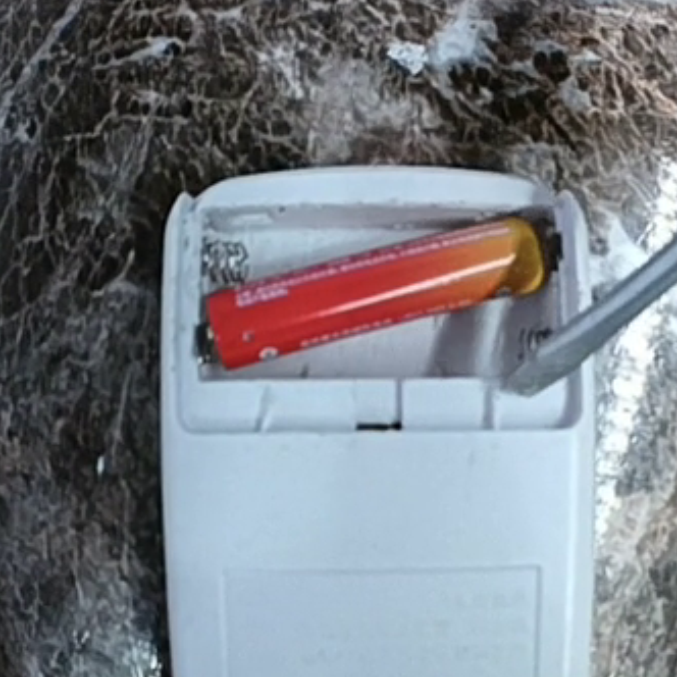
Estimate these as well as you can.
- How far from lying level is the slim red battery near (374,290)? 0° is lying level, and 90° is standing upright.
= 0 deg.
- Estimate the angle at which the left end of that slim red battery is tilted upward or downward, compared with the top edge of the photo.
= 15 deg down.
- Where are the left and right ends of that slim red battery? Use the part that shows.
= (196,340) and (554,246)
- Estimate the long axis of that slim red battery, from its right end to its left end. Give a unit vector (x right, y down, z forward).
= x=-0.97, y=0.26, z=-0.03
